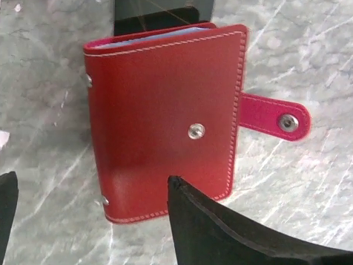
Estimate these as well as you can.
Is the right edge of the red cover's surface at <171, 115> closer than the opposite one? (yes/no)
no
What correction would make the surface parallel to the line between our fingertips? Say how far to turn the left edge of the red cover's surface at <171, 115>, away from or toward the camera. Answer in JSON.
{"turn": "away", "degrees": 14}
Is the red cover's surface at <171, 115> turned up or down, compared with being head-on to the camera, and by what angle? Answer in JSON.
{"direction": "down", "degrees": 25}
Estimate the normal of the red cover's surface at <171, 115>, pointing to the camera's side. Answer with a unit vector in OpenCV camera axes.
(0.42, 0.43, -0.80)
